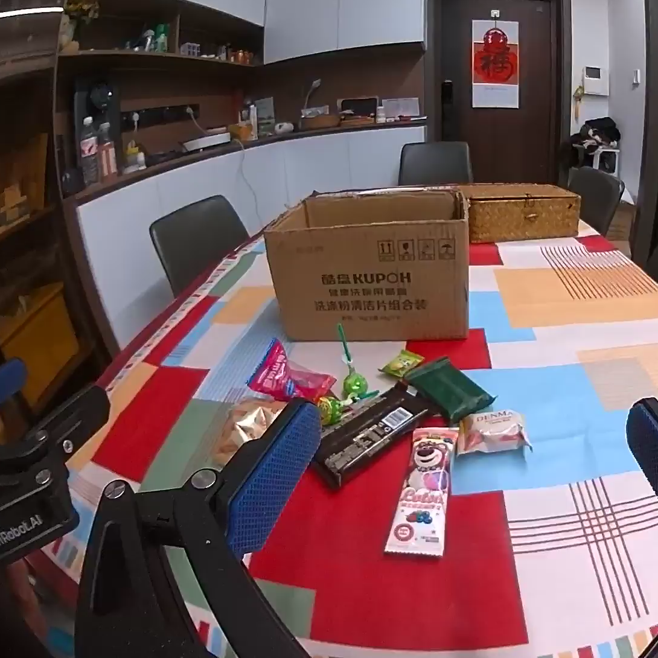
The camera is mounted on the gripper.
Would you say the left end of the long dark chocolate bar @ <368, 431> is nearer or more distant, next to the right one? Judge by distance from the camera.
Nearer.
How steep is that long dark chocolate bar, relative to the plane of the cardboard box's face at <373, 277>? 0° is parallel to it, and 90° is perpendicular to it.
54 deg.
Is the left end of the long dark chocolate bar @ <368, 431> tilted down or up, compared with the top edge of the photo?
Down.
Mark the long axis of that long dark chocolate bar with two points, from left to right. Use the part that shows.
<317, 473> and <419, 387>
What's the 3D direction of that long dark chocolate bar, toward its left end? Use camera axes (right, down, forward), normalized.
x=-0.78, y=0.44, z=-0.45
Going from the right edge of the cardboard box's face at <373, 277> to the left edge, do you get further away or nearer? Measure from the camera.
Further away.
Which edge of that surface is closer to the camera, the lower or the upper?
Upper.
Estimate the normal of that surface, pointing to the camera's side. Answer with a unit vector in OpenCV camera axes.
x=-0.27, y=0.57, z=-0.78
